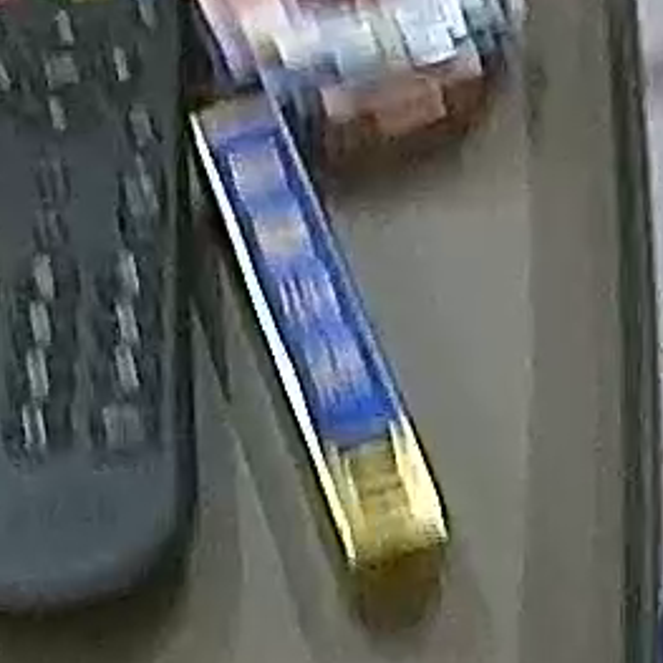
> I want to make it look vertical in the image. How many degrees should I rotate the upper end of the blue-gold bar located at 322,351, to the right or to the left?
Turn it 21 degrees right.
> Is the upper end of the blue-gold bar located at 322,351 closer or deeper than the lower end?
Deeper.
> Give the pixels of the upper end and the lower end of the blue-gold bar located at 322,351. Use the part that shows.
225,96 and 416,606
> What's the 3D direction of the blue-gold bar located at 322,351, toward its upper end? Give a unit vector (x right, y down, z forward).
x=-0.31, y=-0.81, z=0.51
